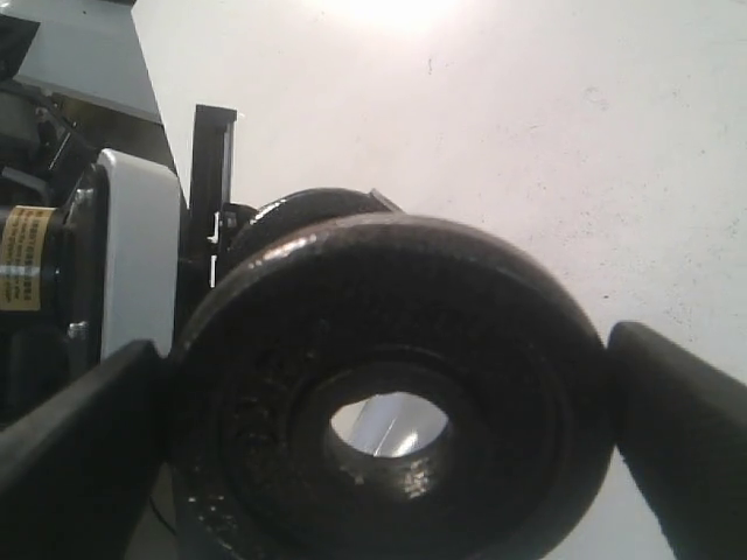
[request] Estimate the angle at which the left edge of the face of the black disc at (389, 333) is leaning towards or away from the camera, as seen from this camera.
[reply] towards by 3°
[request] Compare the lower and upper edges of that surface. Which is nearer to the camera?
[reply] upper
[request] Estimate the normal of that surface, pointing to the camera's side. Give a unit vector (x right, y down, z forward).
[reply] x=0.02, y=0.22, z=-0.98
